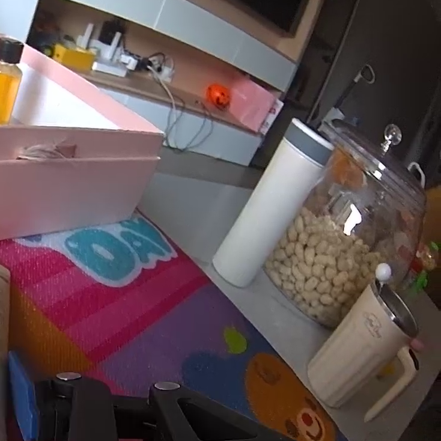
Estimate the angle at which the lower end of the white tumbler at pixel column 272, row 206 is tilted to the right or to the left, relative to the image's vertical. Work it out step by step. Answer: Ends: lower column 224, row 279; upper column 315, row 130
Result: Left by 31°.
